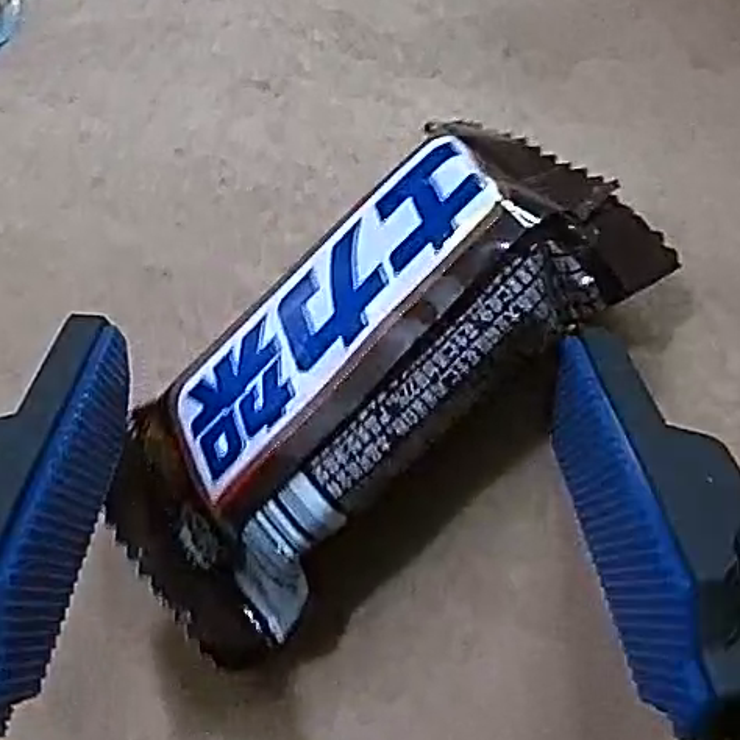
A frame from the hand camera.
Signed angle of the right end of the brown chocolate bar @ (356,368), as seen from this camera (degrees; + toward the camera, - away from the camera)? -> 10
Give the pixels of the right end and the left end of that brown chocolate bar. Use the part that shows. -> (578,150) and (124,573)
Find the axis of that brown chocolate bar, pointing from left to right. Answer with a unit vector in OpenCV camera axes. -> (0.72, -0.68, -0.15)
